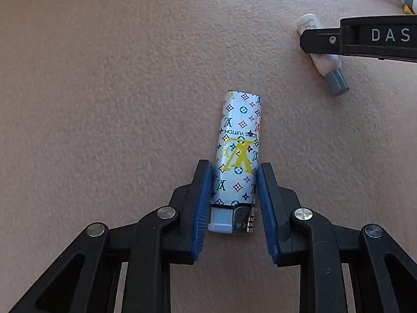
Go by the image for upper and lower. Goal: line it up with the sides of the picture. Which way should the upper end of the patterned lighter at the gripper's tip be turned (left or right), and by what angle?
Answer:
Turn it 6° left
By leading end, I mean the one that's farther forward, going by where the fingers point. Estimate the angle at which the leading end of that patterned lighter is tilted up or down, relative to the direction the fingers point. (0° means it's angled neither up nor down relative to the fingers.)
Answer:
47° up
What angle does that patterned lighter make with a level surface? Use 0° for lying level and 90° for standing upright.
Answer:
0°
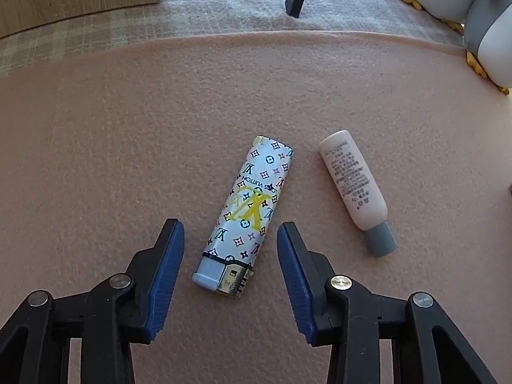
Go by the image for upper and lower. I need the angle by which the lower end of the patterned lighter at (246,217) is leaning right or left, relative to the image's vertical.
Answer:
21° left
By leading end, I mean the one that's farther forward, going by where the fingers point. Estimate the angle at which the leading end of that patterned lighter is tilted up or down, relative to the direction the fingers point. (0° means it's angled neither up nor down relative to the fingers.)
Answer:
46° up
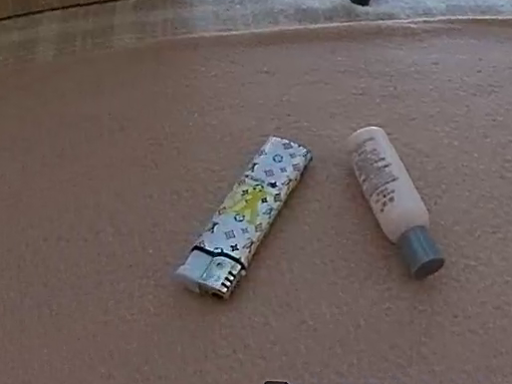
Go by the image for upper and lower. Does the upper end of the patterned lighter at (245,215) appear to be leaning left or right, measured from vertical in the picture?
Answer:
Right
